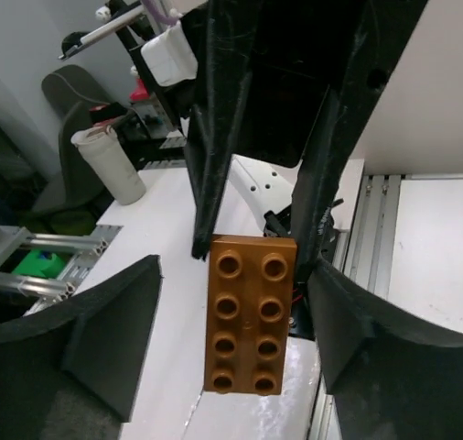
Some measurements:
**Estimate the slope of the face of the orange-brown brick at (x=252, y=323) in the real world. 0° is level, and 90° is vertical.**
64 degrees

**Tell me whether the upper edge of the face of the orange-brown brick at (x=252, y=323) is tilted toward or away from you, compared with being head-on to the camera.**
toward me

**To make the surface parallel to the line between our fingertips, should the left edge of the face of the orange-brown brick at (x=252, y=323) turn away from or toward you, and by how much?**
turn it 2 degrees away from me

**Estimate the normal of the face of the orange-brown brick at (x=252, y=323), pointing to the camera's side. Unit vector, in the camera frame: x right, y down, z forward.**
[-0.01, 0.23, -0.97]

